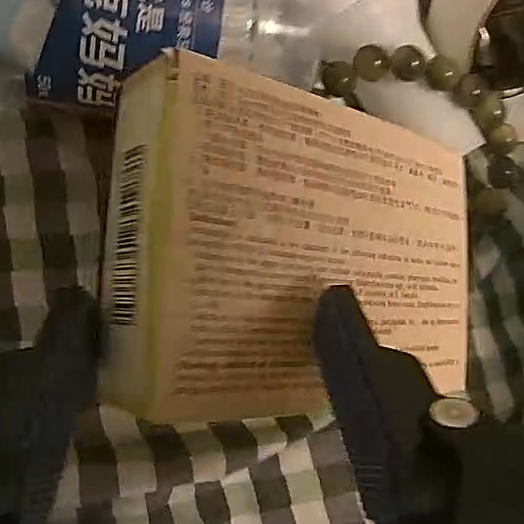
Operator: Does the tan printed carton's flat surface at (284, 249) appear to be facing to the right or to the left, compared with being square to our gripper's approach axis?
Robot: Right.
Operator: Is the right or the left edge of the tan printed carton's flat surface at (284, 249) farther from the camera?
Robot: Right.
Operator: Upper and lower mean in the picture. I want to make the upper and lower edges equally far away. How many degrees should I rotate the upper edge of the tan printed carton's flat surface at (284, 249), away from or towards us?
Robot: Turn it towards us by 3 degrees.
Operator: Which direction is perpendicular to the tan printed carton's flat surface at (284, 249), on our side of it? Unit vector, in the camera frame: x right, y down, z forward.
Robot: [0.58, -0.02, -0.81]
